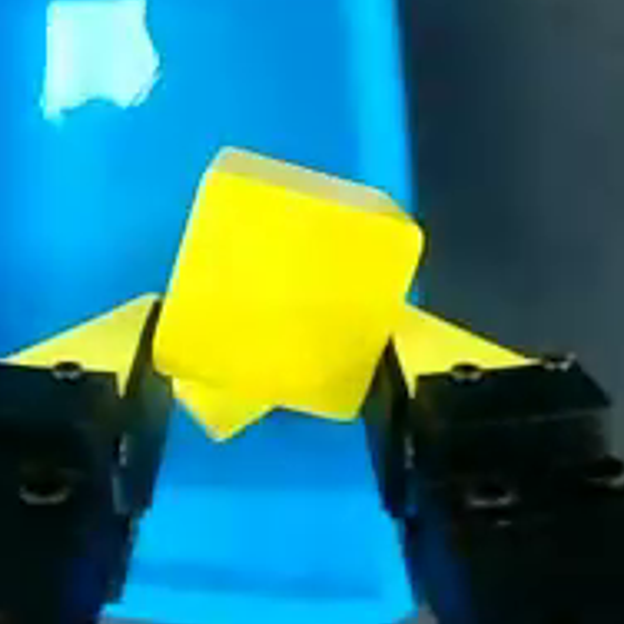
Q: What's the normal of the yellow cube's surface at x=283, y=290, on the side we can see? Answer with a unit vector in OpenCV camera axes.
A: [0.03, 0.35, -0.93]
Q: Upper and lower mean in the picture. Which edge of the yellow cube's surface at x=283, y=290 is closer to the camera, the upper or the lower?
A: Upper
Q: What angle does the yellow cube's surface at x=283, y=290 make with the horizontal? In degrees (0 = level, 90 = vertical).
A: 13°
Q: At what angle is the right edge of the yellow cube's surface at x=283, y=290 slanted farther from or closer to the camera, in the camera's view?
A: 0°
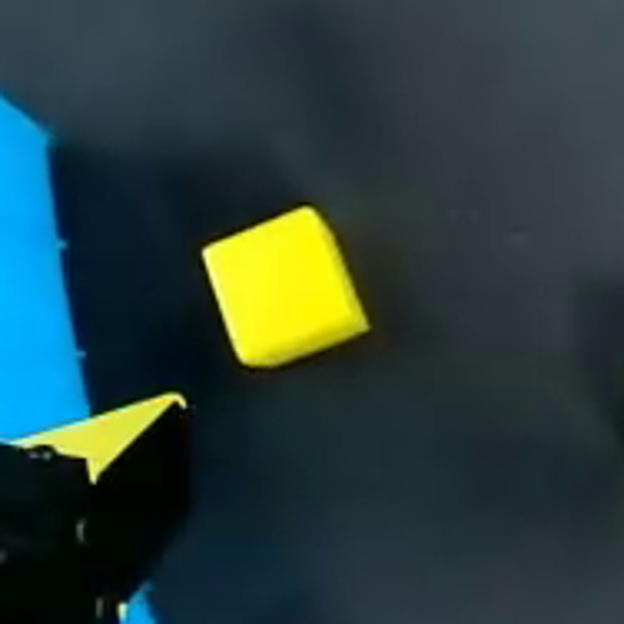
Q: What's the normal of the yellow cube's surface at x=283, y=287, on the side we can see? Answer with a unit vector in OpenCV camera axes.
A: [-0.16, -0.09, -0.98]
